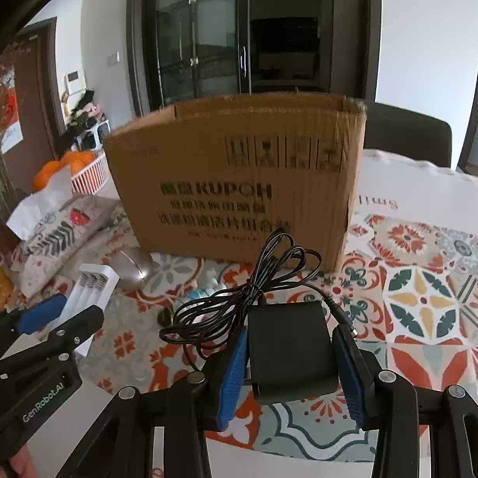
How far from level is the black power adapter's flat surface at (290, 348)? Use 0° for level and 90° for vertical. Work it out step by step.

Normal (right, down, forward): (-0.11, -0.80, -0.59)
Up: (-0.14, -0.76, -0.63)
Result: 4 degrees.

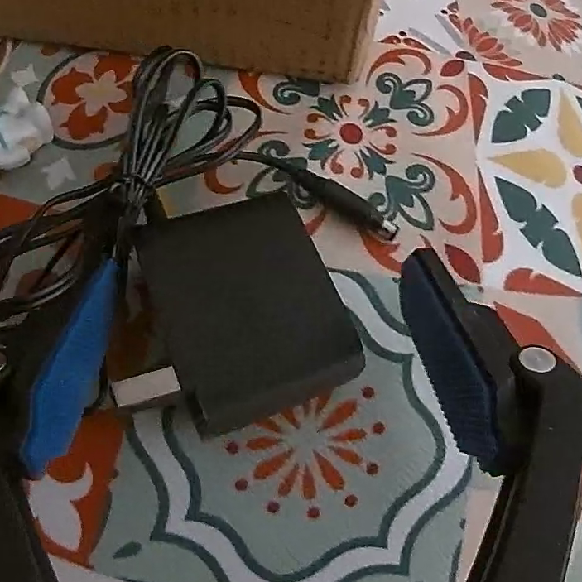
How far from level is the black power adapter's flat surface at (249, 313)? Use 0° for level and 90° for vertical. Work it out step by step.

Normal (right, down, forward): (0.13, -0.37, -0.92)
Up: (0.08, -0.34, -0.94)
Result: 4 degrees.

